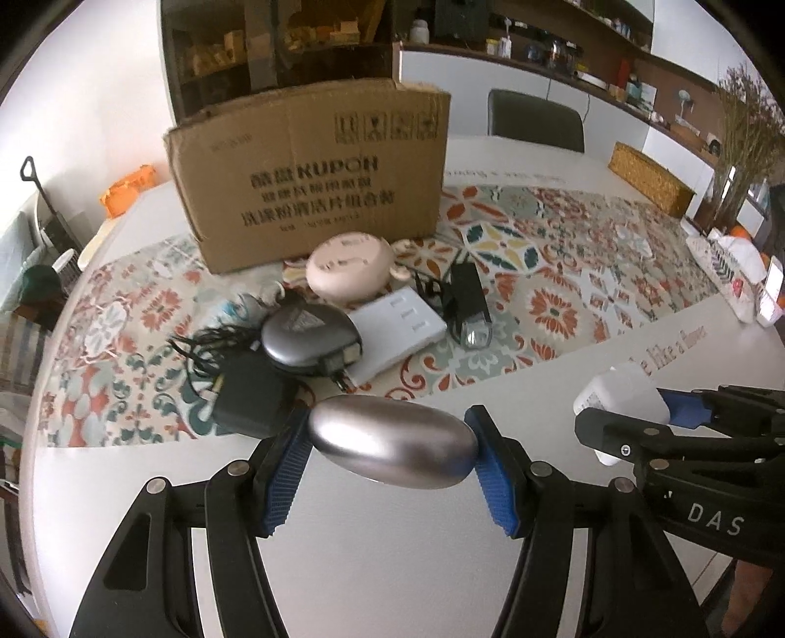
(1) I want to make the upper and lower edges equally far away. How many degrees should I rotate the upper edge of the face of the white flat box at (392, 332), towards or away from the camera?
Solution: Turn it towards the camera by 36 deg.
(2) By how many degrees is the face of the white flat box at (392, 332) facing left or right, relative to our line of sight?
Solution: 0 deg.
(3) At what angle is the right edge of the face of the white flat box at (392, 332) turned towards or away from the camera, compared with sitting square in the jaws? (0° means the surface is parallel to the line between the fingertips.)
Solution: Towards by 1 deg.
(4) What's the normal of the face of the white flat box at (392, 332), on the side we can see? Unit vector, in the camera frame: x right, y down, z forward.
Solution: x=0.01, y=-0.63, z=-0.78
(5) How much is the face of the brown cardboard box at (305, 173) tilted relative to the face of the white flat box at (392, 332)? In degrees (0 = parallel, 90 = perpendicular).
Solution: 90 deg.
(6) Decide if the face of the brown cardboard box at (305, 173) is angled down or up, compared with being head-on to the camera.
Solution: Down.
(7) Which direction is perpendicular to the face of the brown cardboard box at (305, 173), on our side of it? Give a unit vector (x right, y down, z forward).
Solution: x=0.25, y=0.75, z=-0.61
